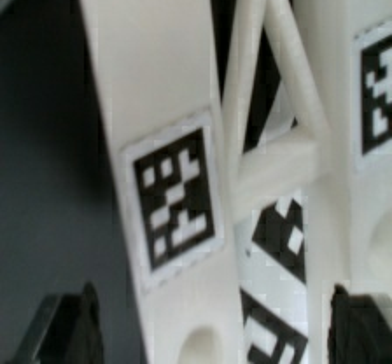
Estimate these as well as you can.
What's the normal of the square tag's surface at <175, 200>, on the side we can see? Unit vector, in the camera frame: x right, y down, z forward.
(0.23, 0.34, -0.91)

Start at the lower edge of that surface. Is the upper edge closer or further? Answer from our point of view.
Closer

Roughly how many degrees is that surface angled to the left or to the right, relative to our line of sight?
To the right by 10°

